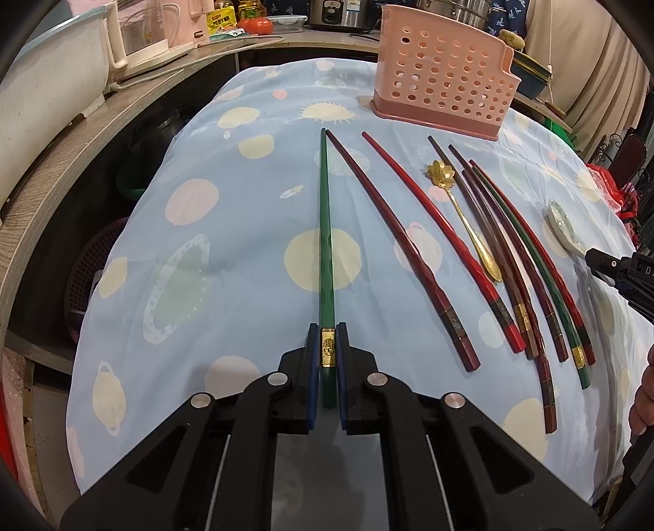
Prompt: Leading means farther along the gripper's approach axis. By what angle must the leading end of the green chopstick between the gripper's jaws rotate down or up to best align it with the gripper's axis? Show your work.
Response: Ends: upper (322, 128); lower (330, 409)
Axis, lower to upper (right, down, forward): (-0.02, -0.84, 0.54)
Fingers: (-0.01, -0.27, 0.96)
Result: Turn it 42 degrees down.

